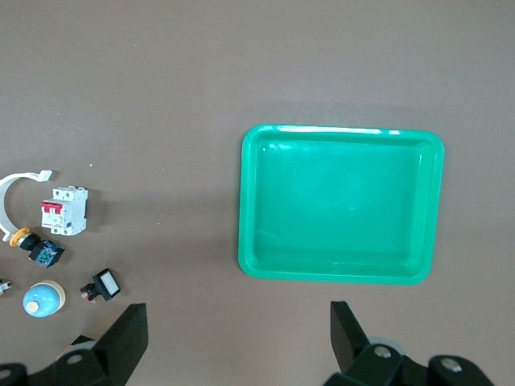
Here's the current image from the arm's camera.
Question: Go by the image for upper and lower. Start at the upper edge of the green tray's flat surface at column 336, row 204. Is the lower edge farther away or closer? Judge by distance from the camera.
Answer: Farther away

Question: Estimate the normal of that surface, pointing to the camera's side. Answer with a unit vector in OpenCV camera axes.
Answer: x=-0.04, y=0.11, z=-0.99

